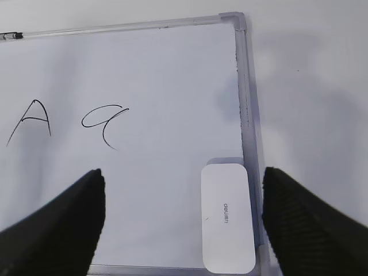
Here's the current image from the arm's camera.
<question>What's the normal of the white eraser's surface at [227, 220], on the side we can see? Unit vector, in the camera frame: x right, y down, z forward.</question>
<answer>[-0.12, -0.47, -0.88]</answer>
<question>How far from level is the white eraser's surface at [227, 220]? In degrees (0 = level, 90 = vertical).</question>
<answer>5°</answer>
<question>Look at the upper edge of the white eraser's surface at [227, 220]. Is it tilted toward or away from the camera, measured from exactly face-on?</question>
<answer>away</answer>
